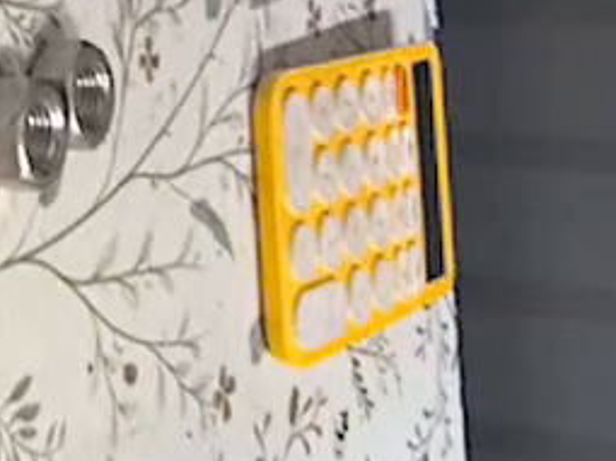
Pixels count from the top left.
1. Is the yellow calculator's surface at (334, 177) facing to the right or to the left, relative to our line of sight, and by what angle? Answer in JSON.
{"direction": "right", "degrees": 65}
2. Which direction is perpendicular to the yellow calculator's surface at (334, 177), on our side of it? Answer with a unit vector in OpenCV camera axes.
[0.90, 0.07, -0.43]
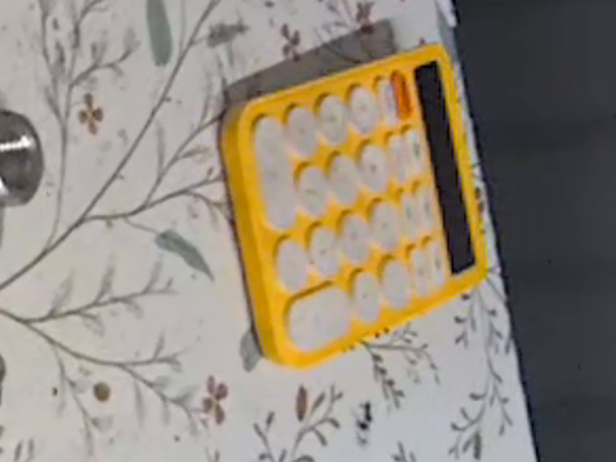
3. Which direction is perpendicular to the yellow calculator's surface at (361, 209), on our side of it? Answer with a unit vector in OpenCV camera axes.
[0.87, -0.05, -0.50]
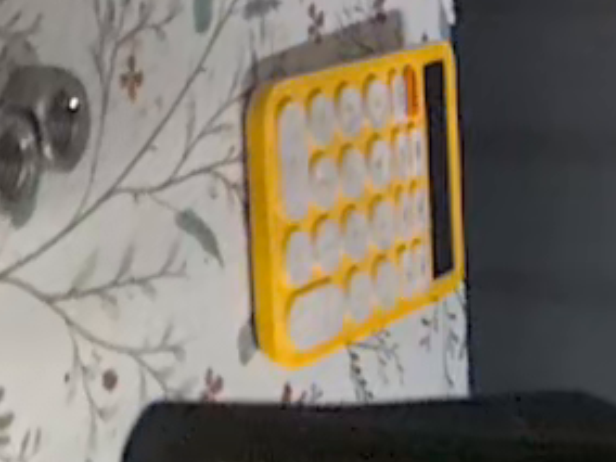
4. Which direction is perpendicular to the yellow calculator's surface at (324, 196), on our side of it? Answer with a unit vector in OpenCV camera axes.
[0.89, 0.08, -0.44]
